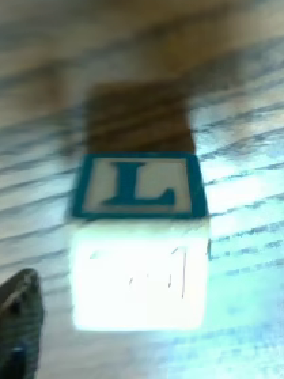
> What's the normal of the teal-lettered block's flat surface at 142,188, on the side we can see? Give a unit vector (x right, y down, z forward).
(-0.03, -0.82, -0.57)
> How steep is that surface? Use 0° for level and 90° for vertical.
87°.
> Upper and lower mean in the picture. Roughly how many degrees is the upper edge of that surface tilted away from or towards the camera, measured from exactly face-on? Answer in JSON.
{"direction": "away", "degrees": 55}
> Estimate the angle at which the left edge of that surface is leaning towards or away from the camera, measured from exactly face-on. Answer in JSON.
{"direction": "away", "degrees": 3}
